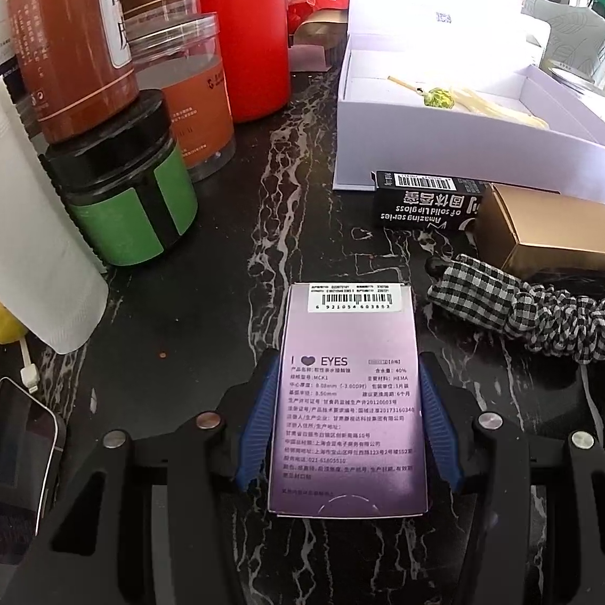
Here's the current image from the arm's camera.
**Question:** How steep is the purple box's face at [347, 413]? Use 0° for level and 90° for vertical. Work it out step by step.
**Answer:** Normal (right, down, forward): [-0.09, -0.51, -0.85]
Up: [-0.09, -0.54, -0.83]
Result: 2°

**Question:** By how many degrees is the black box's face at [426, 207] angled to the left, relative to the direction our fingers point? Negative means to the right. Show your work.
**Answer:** Normal (right, down, forward): [-0.12, 0.80, -0.59]
Fingers: [0.11, -0.35, 0.93]
Result: 3

